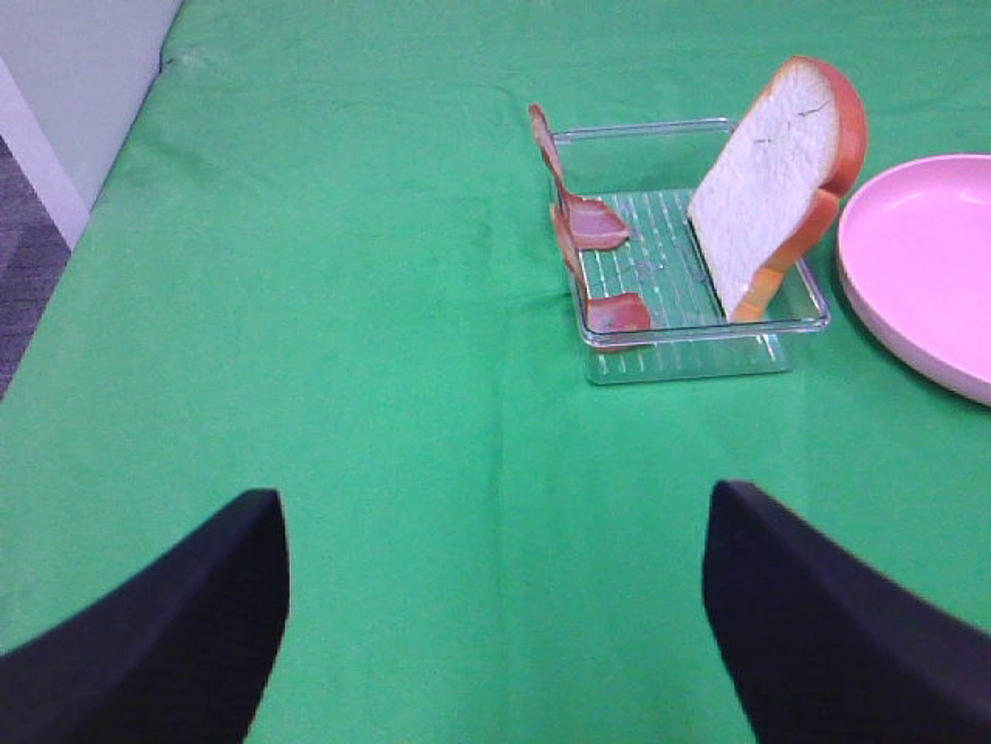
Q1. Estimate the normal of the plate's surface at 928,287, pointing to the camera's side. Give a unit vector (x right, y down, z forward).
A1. [0.02, -0.59, -0.81]

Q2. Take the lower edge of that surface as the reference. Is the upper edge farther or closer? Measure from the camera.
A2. Farther.

